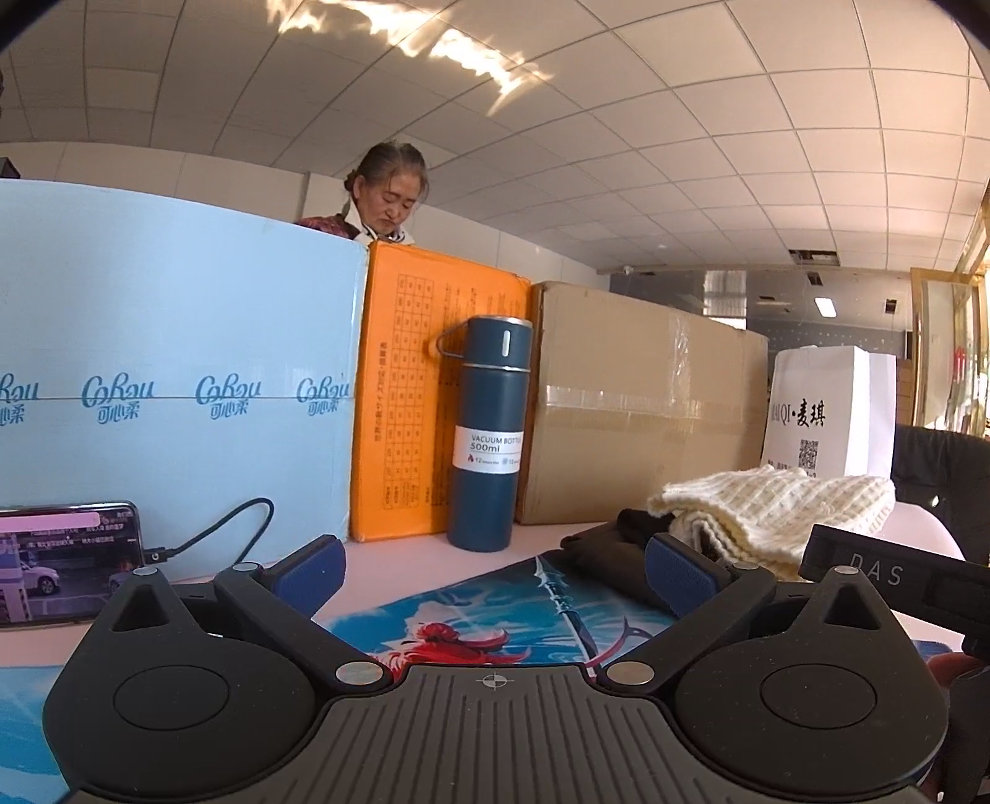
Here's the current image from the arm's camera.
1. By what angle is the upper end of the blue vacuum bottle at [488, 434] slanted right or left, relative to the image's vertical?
7 degrees right
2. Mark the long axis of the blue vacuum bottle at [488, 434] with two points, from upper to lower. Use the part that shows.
[503, 316] and [474, 551]
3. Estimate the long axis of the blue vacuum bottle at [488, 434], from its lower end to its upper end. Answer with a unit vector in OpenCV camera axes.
(0.12, -0.99, -0.06)
